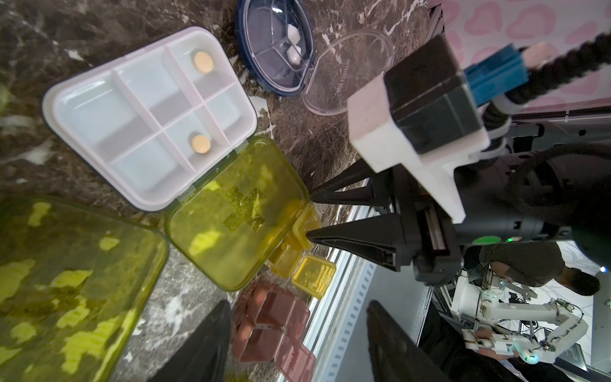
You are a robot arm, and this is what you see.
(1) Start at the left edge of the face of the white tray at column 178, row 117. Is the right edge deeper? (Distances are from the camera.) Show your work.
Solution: Normal (right, down, forward): [0.74, 0.20, -0.65]
Result: Yes
